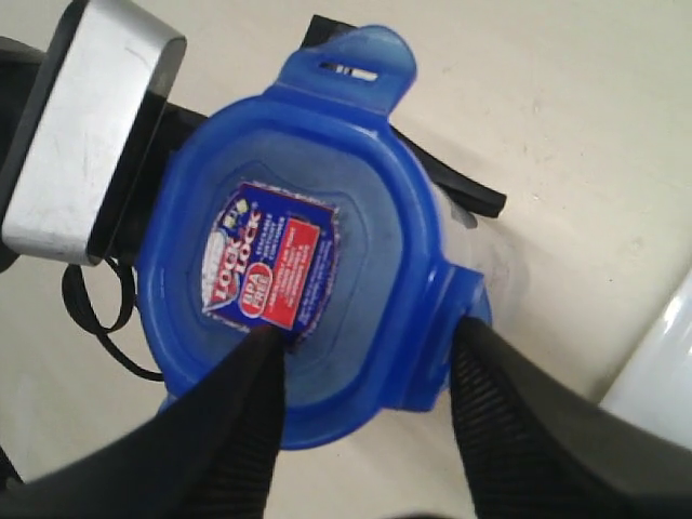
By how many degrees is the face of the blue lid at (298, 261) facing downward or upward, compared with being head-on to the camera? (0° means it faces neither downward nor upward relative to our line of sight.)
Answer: Upward by 1 degree.
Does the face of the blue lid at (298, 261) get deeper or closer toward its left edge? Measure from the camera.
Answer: Deeper.
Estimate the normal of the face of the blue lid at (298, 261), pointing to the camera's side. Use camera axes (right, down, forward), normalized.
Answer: (-0.34, -0.02, -0.94)
